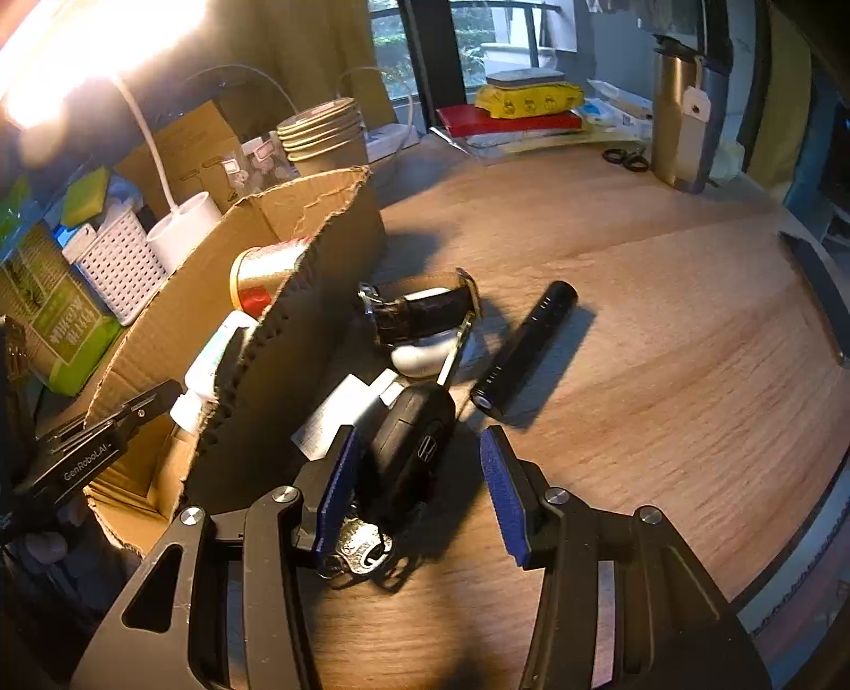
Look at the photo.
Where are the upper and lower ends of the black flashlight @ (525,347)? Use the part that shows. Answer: (567,282) and (480,411)
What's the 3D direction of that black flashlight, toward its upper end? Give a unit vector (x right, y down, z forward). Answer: x=0.62, y=-0.71, z=0.33
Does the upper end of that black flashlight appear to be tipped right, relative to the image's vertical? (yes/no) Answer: yes
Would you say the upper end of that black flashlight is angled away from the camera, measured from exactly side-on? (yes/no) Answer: yes
